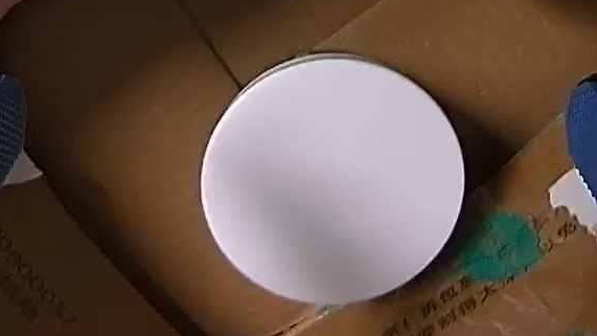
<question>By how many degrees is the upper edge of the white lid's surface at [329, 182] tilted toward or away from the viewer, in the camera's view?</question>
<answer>Toward by 15°</answer>
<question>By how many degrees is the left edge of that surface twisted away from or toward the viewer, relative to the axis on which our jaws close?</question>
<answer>Away by 2°</answer>
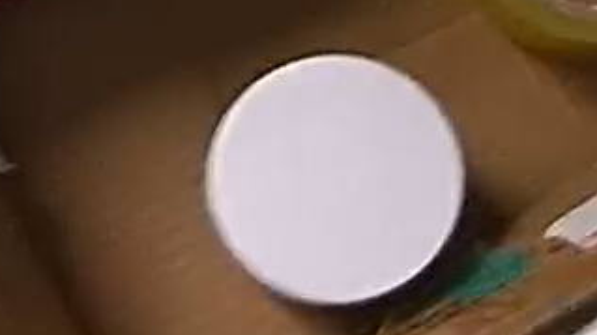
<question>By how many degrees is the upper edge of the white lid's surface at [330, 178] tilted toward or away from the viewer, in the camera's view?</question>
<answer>Away by 6°</answer>
